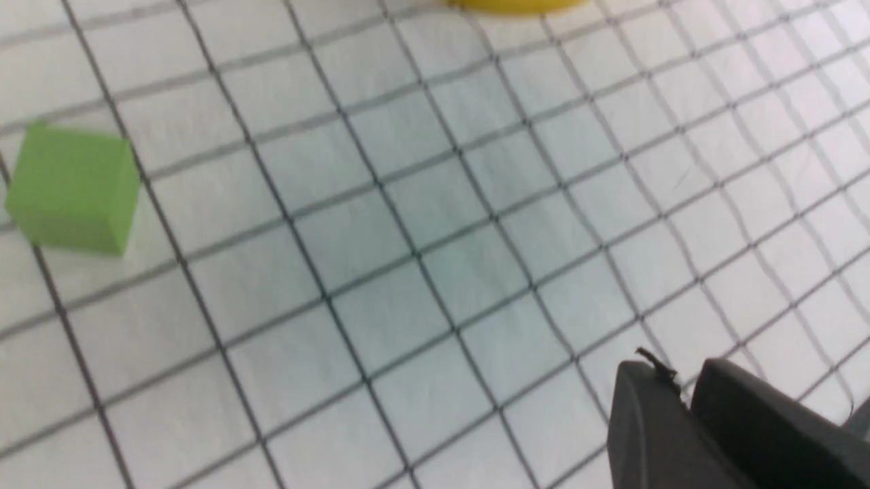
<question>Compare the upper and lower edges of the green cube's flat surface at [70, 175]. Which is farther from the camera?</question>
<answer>upper</answer>
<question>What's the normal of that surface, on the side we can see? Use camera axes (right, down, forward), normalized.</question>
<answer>[0.31, -0.33, -0.89]</answer>
